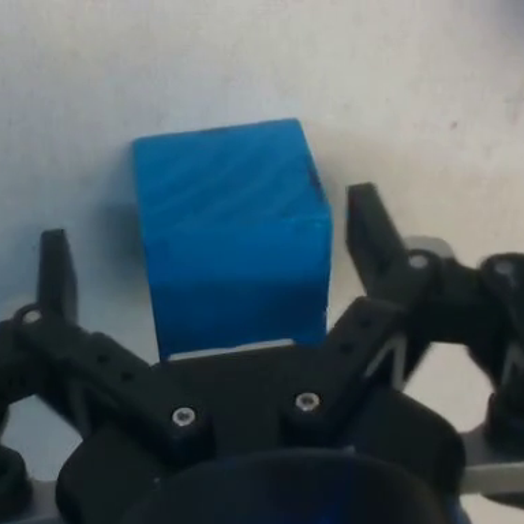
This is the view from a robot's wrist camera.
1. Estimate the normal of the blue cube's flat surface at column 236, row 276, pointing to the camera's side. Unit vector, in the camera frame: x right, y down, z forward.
(0.11, 0.57, -0.81)
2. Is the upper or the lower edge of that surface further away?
the lower edge
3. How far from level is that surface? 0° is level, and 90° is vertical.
4°
